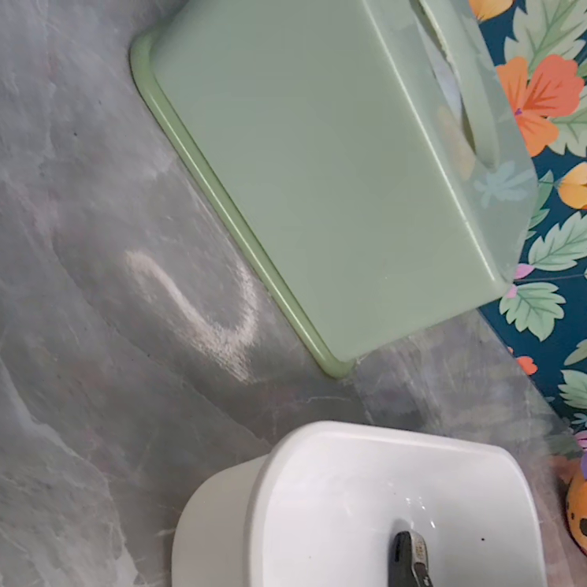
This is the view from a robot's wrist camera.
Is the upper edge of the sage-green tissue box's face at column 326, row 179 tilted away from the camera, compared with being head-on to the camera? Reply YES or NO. NO
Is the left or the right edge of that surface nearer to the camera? The right edge
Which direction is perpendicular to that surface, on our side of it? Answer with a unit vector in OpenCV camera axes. x=-0.33, y=0.50, z=-0.80
